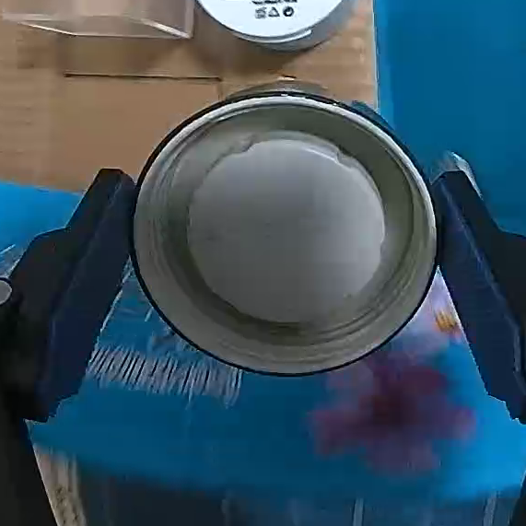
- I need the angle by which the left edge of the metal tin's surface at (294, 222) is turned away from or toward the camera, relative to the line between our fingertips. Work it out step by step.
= Normal (right, down, forward): x=-0.15, y=0.42, z=-0.89
Line between the fingertips: x=1.00, y=0.01, z=-0.02
Result: 7° away from the camera
